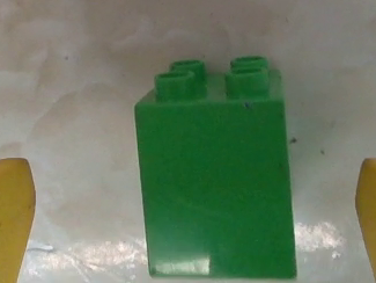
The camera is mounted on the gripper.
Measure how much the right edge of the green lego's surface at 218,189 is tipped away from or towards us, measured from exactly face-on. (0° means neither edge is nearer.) 6 deg towards
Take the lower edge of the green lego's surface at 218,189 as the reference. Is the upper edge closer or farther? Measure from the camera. closer
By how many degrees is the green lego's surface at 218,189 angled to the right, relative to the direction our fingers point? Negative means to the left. -9
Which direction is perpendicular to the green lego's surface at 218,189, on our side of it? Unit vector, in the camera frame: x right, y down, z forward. x=-0.15, y=0.32, z=-0.94
